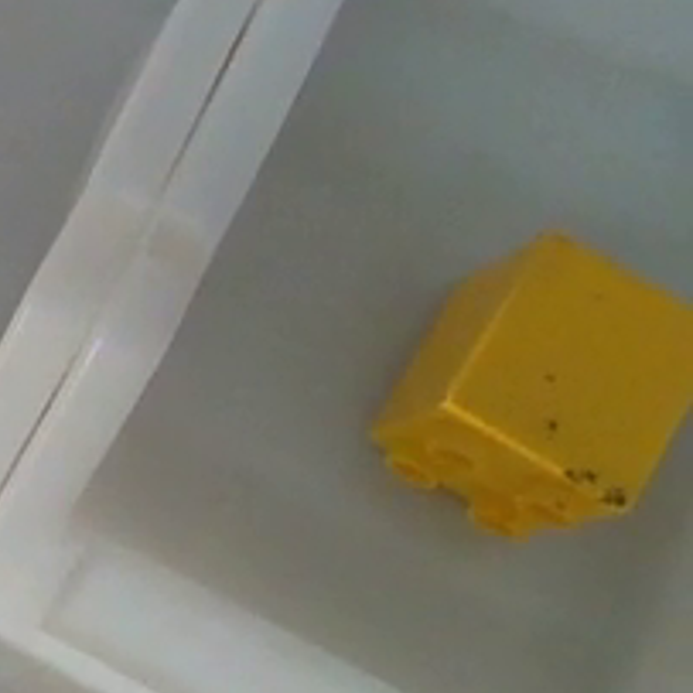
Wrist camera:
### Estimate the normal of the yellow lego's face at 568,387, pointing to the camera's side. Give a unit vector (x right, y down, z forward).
(0.35, -0.26, -0.90)

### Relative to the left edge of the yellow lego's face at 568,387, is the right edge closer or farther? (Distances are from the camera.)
Farther

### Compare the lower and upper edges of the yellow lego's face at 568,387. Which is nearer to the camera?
Lower

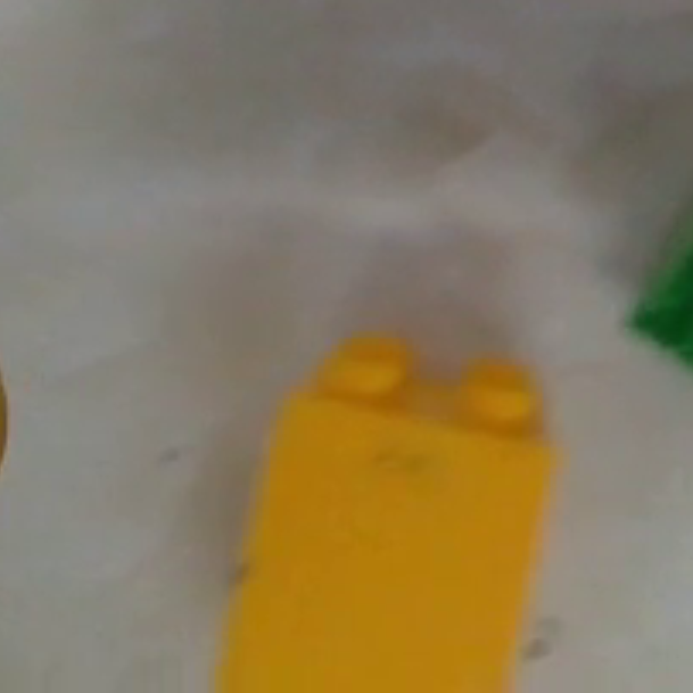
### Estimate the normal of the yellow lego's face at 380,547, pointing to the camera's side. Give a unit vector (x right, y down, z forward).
(-0.09, 0.08, -0.99)

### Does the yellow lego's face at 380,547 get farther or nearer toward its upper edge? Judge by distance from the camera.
Nearer

